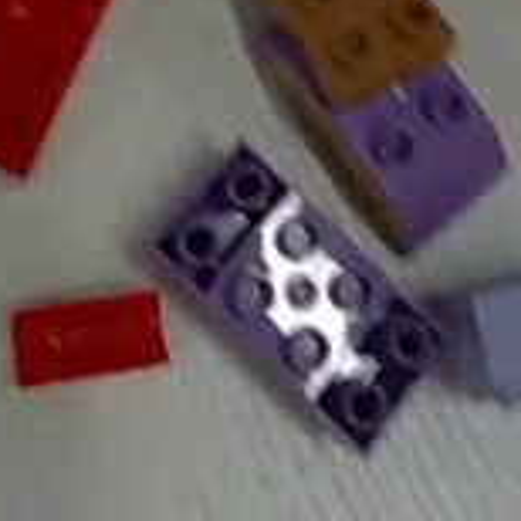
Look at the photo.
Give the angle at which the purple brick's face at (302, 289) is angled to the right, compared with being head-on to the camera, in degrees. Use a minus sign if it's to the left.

11

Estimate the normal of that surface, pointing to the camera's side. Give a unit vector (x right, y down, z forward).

(0.17, -0.08, -0.98)

